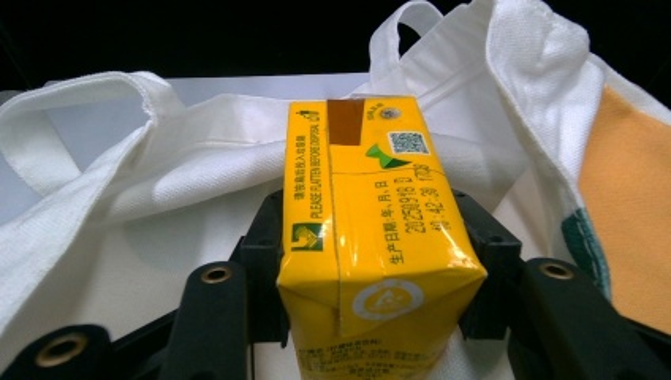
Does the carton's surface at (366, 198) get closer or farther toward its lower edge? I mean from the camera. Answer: Closer.
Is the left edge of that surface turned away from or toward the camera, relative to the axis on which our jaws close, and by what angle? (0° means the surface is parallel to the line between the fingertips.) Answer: Away from the camera by 1 degree.
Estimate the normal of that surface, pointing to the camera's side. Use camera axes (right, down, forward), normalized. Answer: (0.00, -0.56, -0.83)
